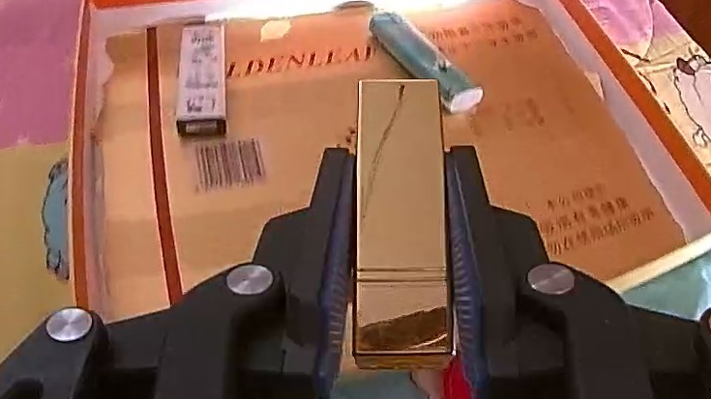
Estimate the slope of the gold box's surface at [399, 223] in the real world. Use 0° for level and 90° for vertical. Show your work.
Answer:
Normal (right, down, forward): (-0.04, -0.34, -0.94)
Up: (0.10, -0.53, -0.84)
Result: 15 degrees
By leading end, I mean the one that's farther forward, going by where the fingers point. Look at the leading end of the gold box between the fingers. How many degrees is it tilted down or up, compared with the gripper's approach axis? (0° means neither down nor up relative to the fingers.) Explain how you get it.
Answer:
Ends: upper [396, 79]; lower [404, 371]
Axis, lower to upper (right, down, forward): (0.01, -0.95, 0.32)
Fingers: (0.06, -0.55, 0.83)
Result: Up by 38 degrees
